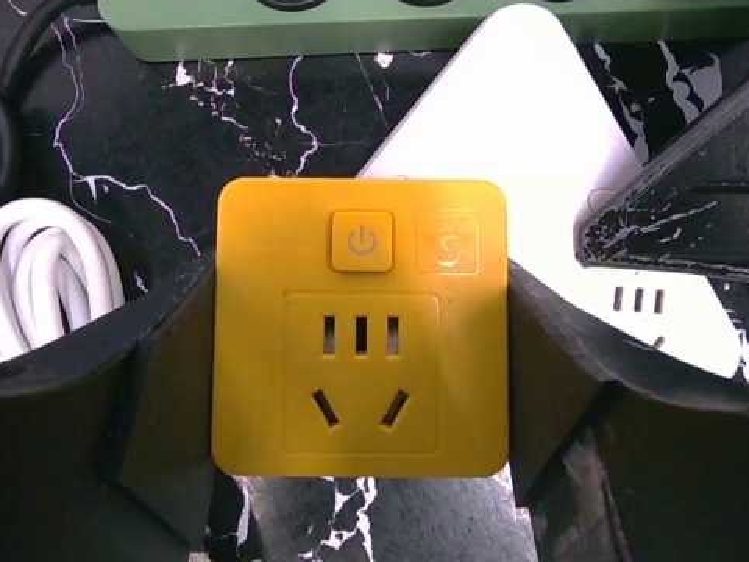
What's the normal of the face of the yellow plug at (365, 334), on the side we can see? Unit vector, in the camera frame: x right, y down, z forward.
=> [-0.02, 0.10, -1.00]
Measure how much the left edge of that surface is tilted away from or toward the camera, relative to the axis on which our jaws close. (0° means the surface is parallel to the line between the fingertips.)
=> Away from the camera by 1 degree
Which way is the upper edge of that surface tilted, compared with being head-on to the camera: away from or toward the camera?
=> Toward the camera
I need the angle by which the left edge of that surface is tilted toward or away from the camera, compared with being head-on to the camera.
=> Away from the camera by 2 degrees
